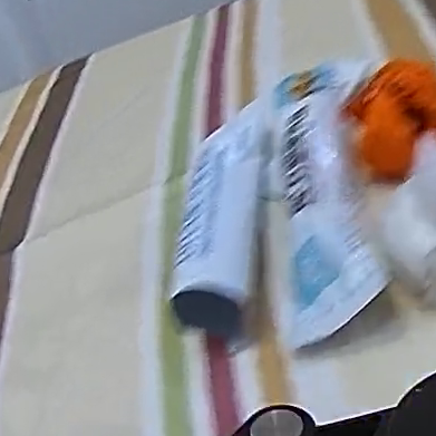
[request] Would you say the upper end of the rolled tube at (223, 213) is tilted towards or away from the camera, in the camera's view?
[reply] Away.
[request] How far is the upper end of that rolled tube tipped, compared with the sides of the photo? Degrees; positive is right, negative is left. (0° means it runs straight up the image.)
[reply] 12
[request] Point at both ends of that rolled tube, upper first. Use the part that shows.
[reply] (252, 94) and (203, 334)
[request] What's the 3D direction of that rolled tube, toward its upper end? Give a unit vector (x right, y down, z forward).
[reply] [0.14, -0.56, 0.82]
